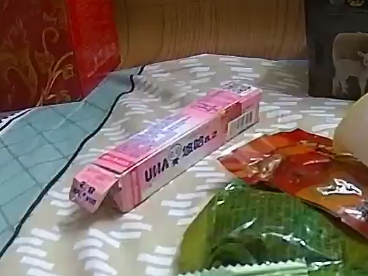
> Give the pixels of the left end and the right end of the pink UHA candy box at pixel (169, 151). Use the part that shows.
(79, 214) and (261, 94)
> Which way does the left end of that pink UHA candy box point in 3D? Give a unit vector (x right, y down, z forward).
(-0.62, 0.39, -0.68)
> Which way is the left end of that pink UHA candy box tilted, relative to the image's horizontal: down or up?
down
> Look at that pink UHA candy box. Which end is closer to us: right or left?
the left end
